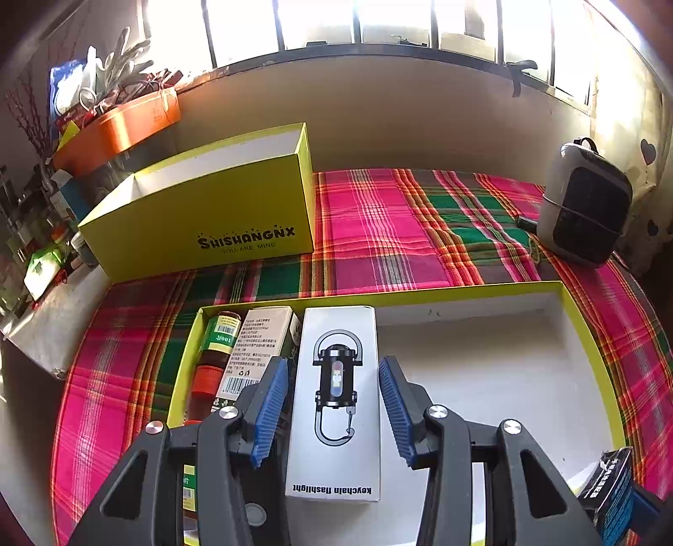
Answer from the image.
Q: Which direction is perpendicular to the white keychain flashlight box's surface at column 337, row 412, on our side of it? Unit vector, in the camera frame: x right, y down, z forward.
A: [-0.06, -0.71, -0.70]
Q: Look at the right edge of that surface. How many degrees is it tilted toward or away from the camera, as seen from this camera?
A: Toward the camera by 3°.
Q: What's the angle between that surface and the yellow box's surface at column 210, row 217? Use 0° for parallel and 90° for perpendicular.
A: 88°.
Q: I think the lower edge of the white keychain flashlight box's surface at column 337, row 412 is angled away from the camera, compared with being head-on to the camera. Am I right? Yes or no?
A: No.
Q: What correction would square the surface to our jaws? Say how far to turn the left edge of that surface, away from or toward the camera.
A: Turn it toward the camera by 5°.
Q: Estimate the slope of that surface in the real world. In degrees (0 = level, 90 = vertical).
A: 1°.
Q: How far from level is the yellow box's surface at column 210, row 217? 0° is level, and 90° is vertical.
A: 89°.
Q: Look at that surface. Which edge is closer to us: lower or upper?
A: The upper edge.
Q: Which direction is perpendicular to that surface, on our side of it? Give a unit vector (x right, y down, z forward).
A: [0.06, 0.68, -0.73]
